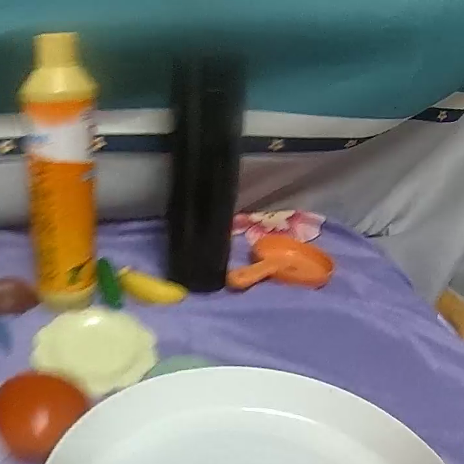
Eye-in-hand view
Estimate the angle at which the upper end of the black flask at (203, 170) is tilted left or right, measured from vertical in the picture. 2° right.
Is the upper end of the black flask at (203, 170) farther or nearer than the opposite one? Nearer.
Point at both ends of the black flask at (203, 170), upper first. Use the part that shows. (206, 49) and (195, 292)
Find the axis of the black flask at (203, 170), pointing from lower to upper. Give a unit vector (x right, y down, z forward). x=0.11, y=-0.93, z=-0.36
